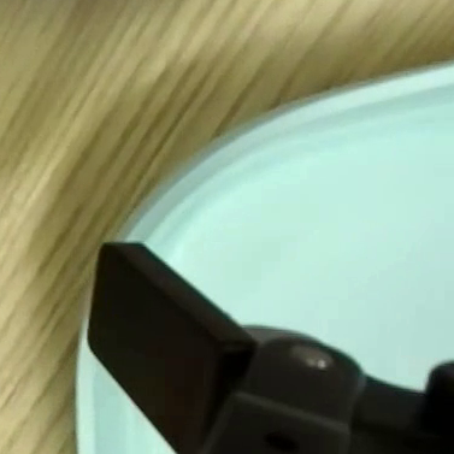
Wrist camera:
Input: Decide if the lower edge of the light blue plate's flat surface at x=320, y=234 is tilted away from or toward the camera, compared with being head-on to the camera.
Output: away
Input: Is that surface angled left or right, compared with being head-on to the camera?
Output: right
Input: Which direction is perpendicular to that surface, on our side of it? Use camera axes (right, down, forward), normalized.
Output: (0.32, 0.33, -0.89)
